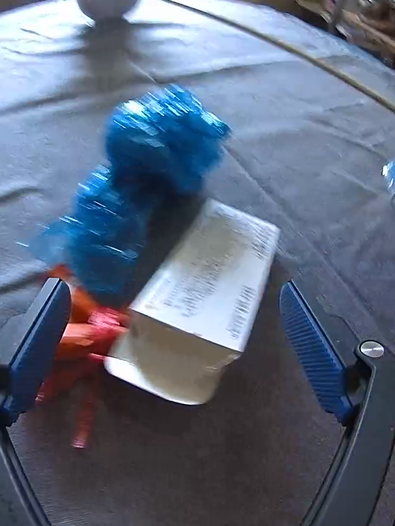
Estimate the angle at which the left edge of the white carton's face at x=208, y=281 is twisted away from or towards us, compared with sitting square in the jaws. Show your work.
Normal (right, down, forward): x=0.19, y=-0.67, z=-0.72
Line between the fingertips: x=1.00, y=0.00, z=0.09
Result: 7 deg towards.

